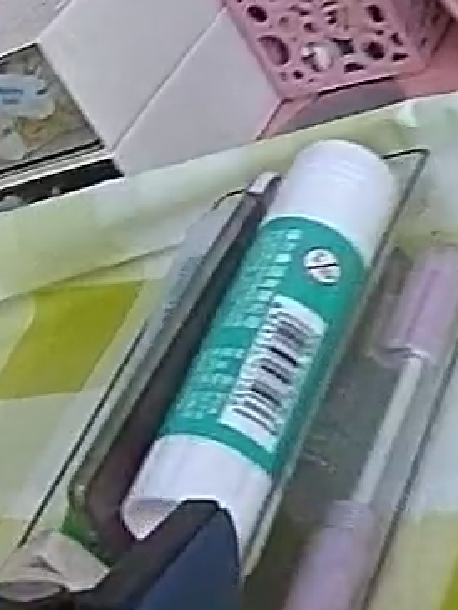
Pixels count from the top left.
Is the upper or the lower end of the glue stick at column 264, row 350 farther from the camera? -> Upper
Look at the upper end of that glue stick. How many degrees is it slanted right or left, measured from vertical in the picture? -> Right by 26°
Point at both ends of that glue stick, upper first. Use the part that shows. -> column 363, row 148 and column 169, row 553
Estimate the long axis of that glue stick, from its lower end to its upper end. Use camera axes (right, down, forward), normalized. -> [0.38, -0.72, 0.59]
